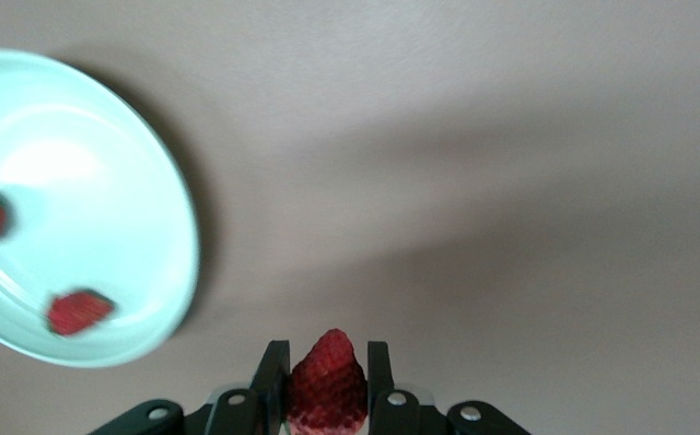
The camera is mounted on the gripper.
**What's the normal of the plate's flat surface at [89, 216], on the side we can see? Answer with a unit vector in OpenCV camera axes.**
(-0.15, 0.28, -0.95)

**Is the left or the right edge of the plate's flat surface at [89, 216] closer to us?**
right

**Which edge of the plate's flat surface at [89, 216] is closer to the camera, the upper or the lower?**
upper

